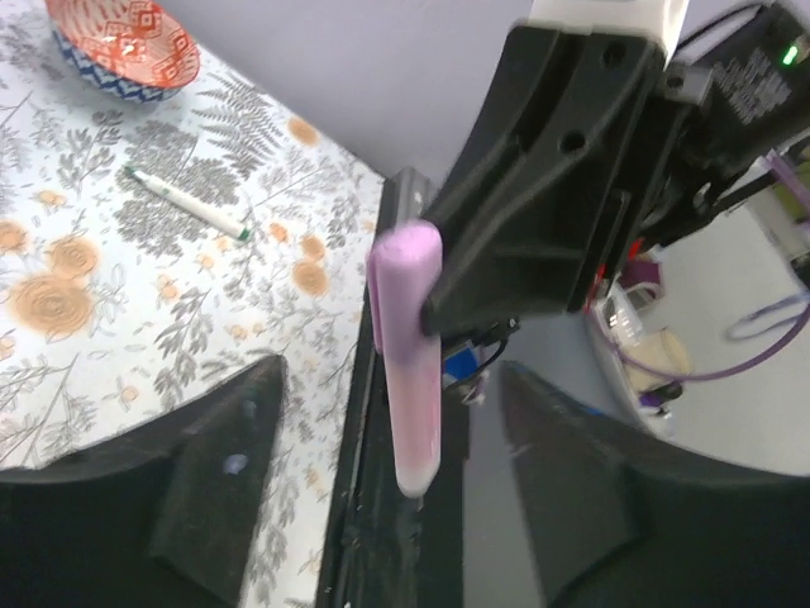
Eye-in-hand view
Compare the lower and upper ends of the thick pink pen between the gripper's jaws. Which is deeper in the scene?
Lower

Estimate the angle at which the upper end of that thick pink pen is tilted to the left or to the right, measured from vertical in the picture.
5 degrees left

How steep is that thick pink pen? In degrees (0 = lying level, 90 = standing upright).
43 degrees

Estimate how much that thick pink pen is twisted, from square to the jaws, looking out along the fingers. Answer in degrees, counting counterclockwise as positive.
5

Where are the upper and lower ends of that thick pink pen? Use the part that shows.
<395, 222> and <421, 497>

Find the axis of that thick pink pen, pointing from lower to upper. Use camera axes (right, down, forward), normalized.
(-0.07, -0.81, -0.59)

